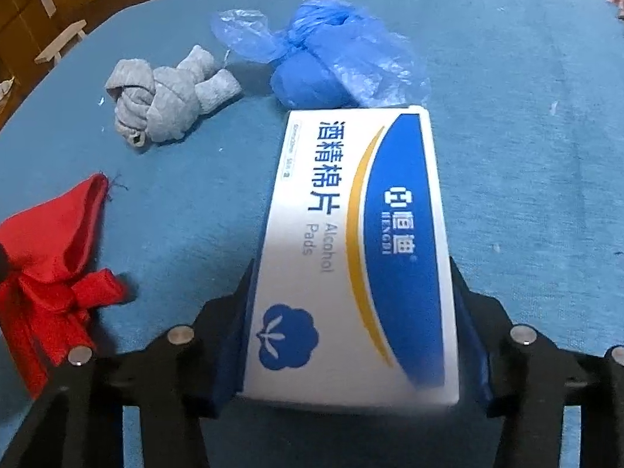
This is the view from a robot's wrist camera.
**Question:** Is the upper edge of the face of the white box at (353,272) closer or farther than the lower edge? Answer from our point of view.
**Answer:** farther

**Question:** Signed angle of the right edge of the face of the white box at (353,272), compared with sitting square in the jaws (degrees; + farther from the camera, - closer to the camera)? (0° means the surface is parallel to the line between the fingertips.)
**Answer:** -4

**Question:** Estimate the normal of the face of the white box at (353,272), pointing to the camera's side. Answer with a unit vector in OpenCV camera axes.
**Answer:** x=-0.15, y=-0.51, z=-0.85

